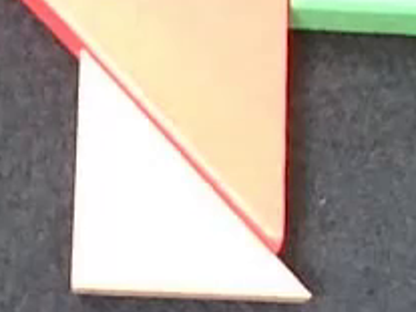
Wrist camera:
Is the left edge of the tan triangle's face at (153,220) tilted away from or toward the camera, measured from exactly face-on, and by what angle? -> 4° toward.
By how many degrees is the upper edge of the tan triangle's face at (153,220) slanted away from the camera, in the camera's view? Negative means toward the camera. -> 13
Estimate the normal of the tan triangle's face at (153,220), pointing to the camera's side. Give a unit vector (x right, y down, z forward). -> (0.12, -0.29, -0.95)
